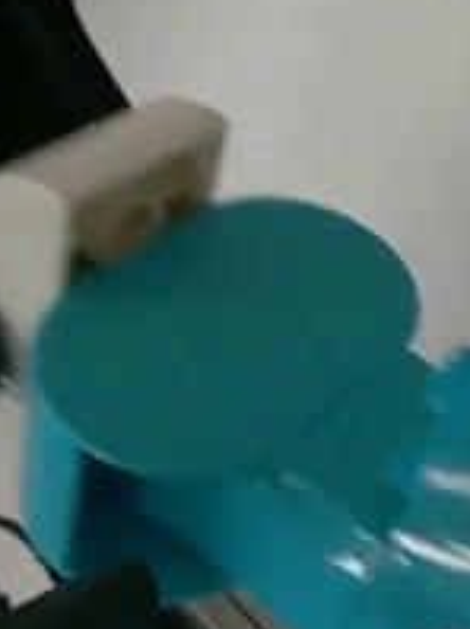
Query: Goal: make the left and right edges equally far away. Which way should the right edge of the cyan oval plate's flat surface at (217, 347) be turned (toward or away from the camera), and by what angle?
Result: turn it 3 degrees toward the camera
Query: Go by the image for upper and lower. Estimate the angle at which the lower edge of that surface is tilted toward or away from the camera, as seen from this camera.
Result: 42 degrees toward
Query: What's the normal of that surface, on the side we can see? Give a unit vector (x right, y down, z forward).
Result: (0.05, -0.69, -0.72)
